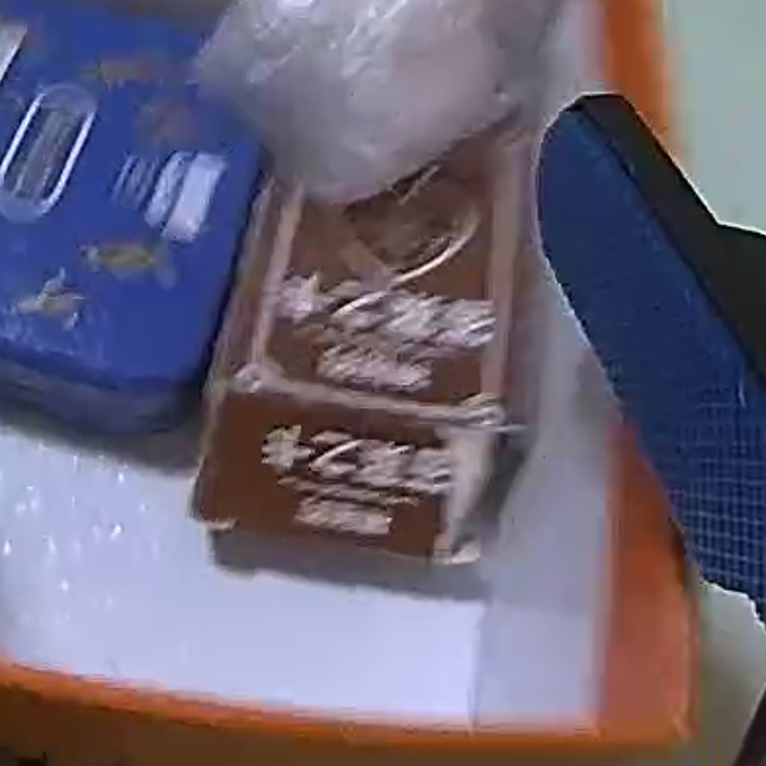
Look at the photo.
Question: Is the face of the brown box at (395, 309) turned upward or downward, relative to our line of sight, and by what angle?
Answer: up by 34 deg

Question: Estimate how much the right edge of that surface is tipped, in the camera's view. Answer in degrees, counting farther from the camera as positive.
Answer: 8

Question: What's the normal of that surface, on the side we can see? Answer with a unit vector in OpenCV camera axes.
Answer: (0.11, -0.50, -0.86)

